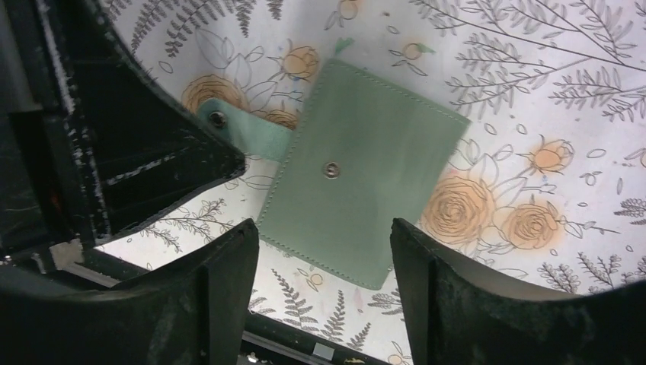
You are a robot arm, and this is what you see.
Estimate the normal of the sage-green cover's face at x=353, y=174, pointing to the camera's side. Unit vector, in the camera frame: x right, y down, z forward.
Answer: x=-0.13, y=0.18, z=-0.97
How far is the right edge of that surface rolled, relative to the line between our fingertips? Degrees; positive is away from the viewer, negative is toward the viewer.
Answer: -7
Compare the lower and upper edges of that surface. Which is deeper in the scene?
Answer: The lower edge
